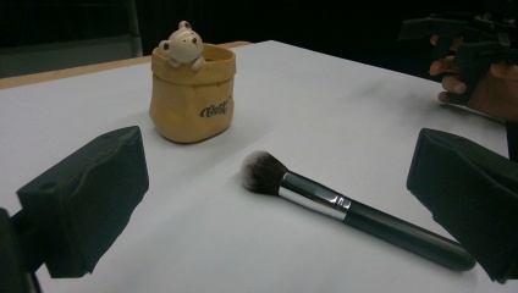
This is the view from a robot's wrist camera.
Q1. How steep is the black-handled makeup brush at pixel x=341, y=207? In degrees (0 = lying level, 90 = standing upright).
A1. 3 deg

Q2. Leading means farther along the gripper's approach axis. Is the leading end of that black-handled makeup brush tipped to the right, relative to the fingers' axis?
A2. no

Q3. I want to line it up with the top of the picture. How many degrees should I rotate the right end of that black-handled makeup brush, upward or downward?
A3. turn it 24 deg up

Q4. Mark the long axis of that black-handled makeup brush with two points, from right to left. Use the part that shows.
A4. x=475, y=265 and x=242, y=163

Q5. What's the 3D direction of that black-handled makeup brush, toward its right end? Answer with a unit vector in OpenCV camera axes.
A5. (0.89, 0.36, -0.29)

